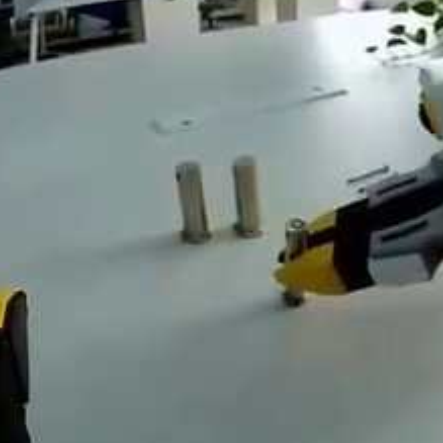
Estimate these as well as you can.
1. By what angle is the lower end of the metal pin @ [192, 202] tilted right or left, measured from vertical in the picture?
right by 7°
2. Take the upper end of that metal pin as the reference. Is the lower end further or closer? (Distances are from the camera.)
further
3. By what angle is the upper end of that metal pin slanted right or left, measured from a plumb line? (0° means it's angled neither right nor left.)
0°
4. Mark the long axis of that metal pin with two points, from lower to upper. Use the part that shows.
[197, 242] and [187, 162]
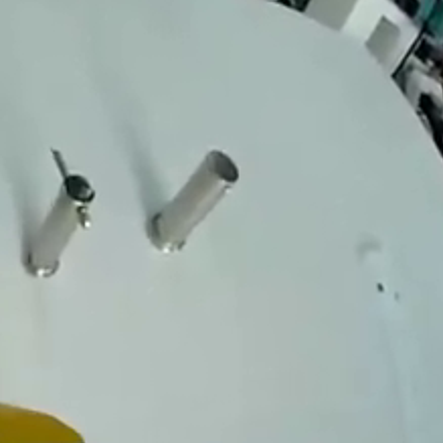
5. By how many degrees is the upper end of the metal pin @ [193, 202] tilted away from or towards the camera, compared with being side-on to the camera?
towards by 41°
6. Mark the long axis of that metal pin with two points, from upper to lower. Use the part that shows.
[230, 159] and [153, 244]
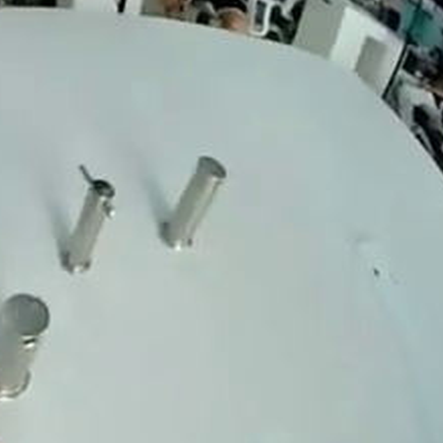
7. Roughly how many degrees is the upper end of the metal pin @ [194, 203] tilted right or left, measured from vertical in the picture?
right by 27°
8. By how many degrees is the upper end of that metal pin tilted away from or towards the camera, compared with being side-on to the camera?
towards by 35°
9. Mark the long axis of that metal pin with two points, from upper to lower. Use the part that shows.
[215, 160] and [171, 246]
